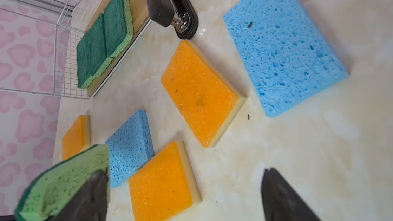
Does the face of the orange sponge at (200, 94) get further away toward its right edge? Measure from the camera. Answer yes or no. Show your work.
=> Normal (right, down, forward): x=-0.69, y=-0.02, z=-0.73
Result: no
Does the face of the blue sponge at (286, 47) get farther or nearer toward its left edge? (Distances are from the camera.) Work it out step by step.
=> Normal (right, down, forward): x=-0.69, y=-0.04, z=-0.72
Result: farther
